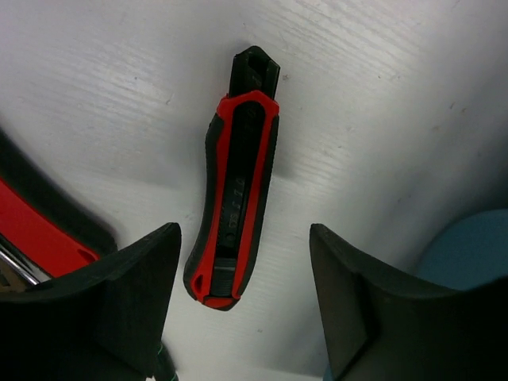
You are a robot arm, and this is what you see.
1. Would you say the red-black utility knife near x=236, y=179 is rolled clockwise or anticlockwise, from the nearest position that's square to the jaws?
clockwise
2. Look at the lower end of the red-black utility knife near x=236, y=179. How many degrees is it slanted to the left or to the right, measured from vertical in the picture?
left by 9°
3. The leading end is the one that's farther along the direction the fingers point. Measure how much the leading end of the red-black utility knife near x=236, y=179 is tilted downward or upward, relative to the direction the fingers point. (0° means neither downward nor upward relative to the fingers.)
up by 69°
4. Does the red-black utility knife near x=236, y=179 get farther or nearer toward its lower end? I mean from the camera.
farther
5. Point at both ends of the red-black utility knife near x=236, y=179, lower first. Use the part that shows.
x=216, y=309 and x=257, y=46
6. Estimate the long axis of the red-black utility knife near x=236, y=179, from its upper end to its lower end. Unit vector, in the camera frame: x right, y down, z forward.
(-0.16, 0.86, 0.48)
